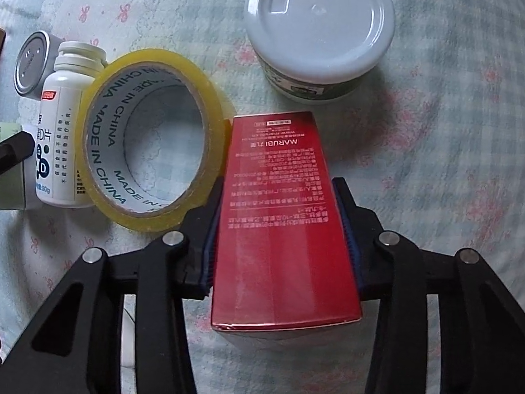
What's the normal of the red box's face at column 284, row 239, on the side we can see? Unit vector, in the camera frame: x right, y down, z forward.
x=-0.08, y=-0.67, z=-0.73
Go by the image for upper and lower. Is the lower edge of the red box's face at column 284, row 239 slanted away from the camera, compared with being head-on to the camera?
nope
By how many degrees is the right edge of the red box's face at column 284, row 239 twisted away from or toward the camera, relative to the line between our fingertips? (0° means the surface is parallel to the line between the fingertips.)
toward by 3°
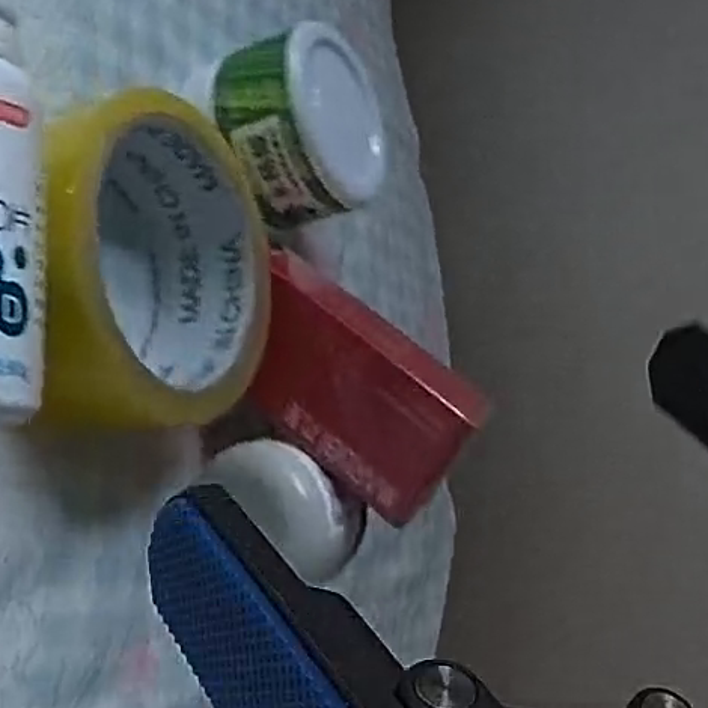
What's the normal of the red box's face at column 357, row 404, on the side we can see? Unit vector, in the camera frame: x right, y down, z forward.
x=-0.31, y=0.16, z=-0.94
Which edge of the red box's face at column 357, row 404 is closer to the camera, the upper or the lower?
upper
